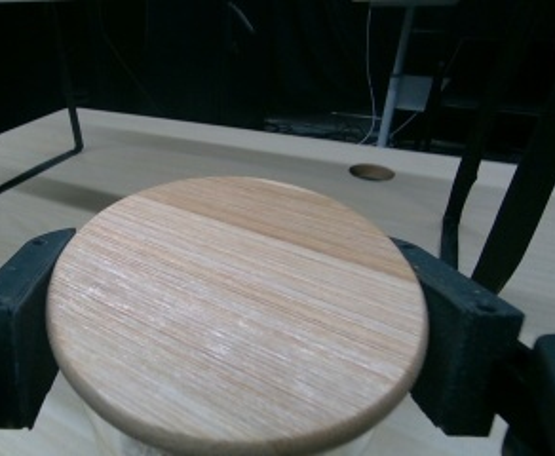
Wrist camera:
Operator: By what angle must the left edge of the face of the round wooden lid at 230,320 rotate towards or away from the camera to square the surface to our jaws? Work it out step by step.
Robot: Normal (right, down, forward): (0.10, -0.77, -0.63)
Line between the fingertips: (0.97, 0.01, 0.24)
Result: turn it 3° towards the camera
